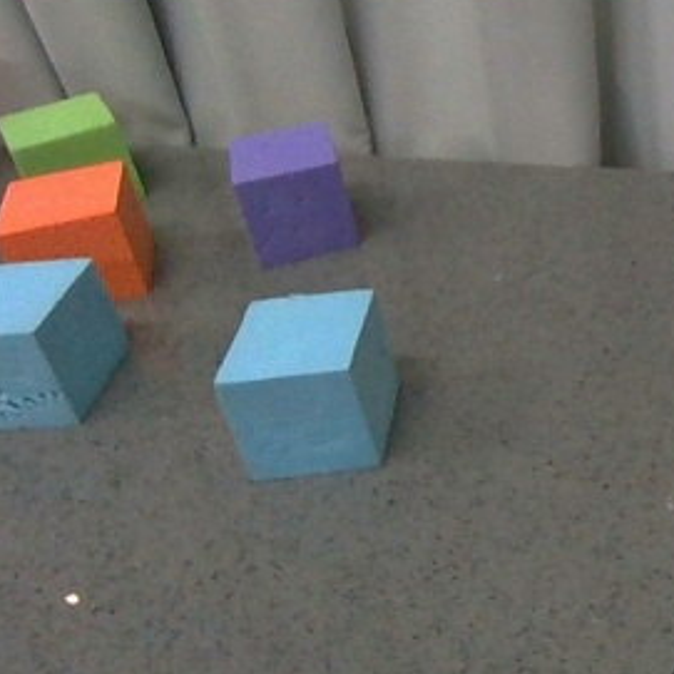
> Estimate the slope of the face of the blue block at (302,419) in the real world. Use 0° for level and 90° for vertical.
86°
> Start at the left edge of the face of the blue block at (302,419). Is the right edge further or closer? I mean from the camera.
closer
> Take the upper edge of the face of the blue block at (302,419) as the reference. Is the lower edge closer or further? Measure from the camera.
further
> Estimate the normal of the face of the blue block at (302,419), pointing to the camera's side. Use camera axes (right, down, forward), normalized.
x=-0.15, y=0.69, z=-0.71
